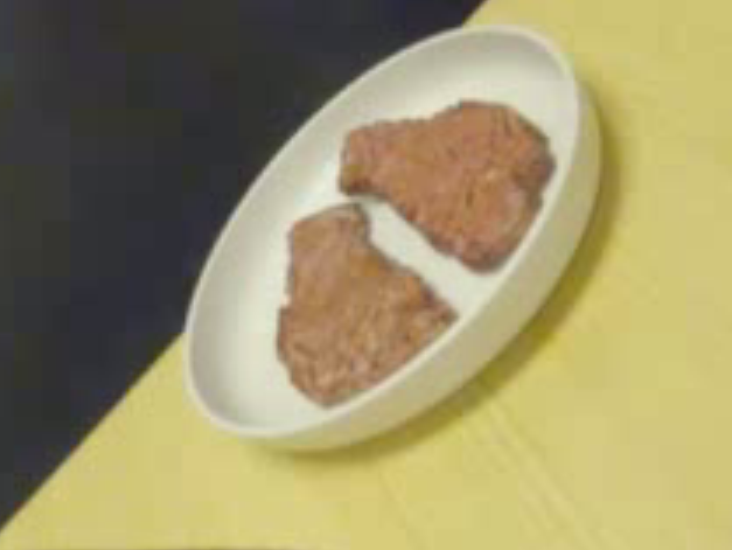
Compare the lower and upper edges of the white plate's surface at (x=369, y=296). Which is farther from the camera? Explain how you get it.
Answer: Normal (right, down, forward): (-0.66, -0.55, -0.51)
Result: upper
